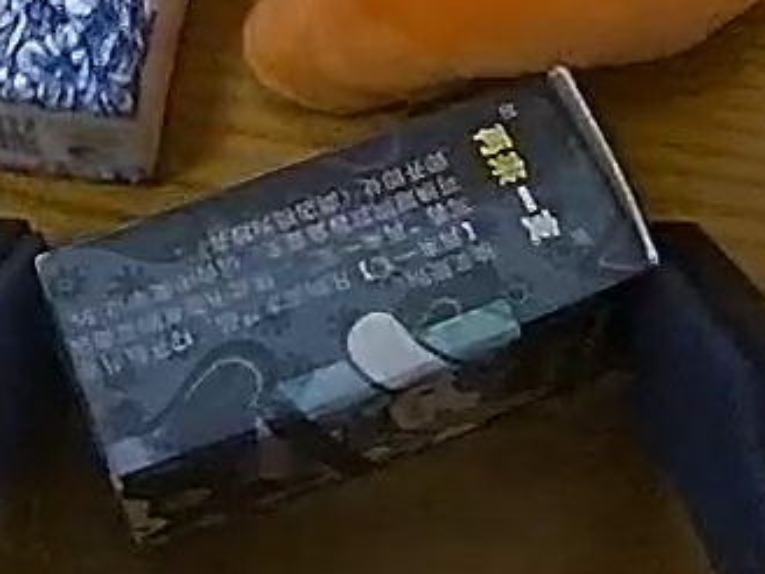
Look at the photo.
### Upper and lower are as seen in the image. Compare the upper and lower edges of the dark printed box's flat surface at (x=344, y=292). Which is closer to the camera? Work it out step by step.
Normal (right, down, forward): x=-0.01, y=-0.41, z=-0.91
Result: the lower edge

